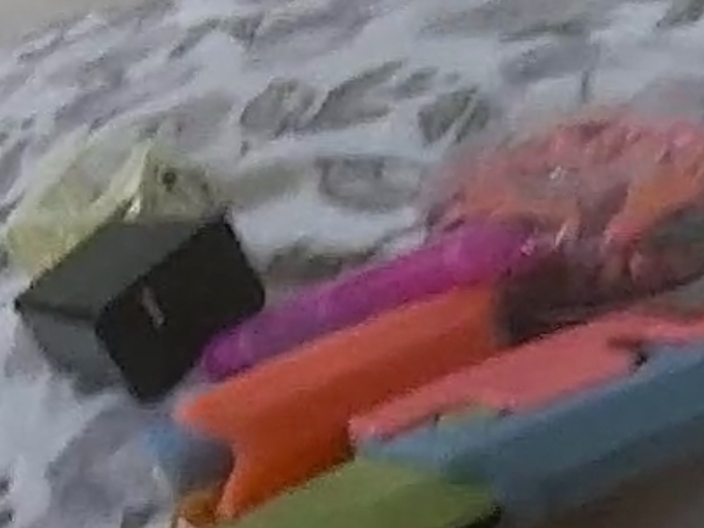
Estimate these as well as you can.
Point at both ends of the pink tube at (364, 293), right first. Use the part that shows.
(534, 233) and (199, 366)
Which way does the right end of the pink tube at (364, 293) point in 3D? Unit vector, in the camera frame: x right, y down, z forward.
x=0.73, y=-0.31, z=-0.61
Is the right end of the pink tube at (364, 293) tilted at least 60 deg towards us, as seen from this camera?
nope
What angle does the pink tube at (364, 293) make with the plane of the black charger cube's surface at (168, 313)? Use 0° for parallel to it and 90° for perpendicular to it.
64 deg
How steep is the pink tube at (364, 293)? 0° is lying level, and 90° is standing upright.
20 deg
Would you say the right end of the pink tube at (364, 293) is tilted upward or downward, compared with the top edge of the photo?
up
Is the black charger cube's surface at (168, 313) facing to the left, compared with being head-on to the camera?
nope
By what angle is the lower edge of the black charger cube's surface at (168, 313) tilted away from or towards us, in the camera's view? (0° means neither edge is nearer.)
away by 7 deg
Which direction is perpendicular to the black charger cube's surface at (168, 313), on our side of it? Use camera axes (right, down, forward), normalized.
x=0.64, y=0.11, z=-0.76
